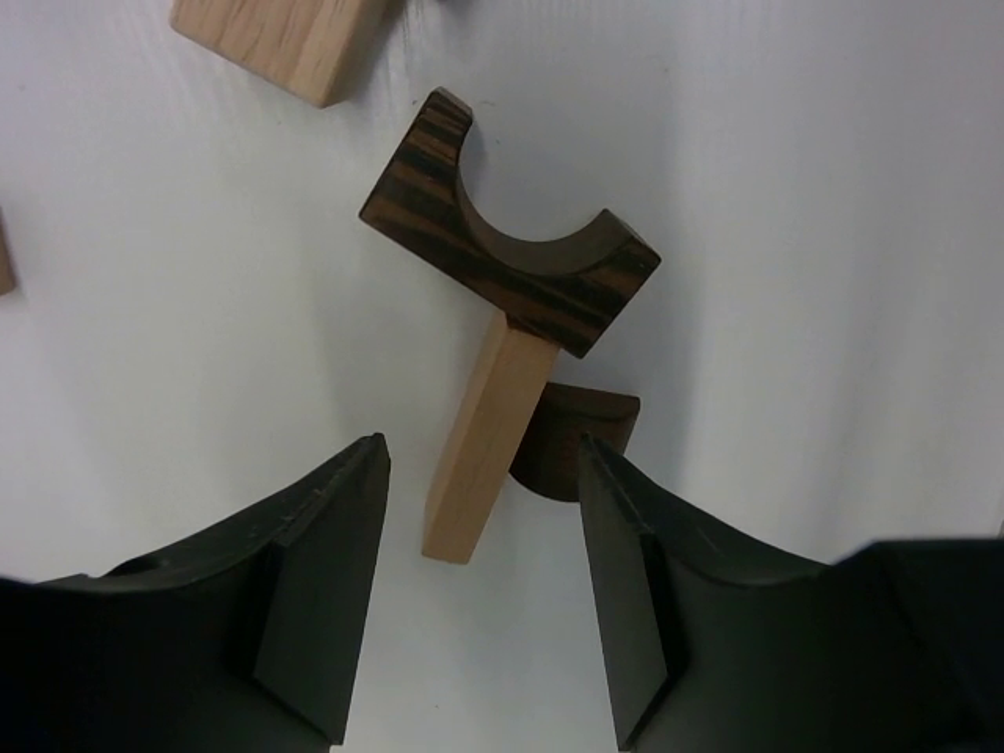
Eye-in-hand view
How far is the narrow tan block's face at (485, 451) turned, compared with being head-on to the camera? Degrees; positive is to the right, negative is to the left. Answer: 1
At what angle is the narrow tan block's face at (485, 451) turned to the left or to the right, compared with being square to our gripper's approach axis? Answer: 2° to the right
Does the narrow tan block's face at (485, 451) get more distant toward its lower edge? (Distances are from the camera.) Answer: Yes
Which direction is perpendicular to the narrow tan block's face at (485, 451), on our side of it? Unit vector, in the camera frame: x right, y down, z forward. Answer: [0.03, 0.45, -0.89]
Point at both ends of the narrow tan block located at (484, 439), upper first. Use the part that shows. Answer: (530, 323) and (436, 559)
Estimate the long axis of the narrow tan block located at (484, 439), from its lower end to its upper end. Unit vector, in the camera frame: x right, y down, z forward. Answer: [0.33, -0.85, -0.42]
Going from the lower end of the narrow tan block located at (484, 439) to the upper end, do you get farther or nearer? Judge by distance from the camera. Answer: Nearer
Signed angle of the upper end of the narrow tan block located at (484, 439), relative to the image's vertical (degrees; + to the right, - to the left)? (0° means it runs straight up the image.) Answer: 22
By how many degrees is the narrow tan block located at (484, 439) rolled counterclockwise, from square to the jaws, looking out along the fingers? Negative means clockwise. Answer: -22
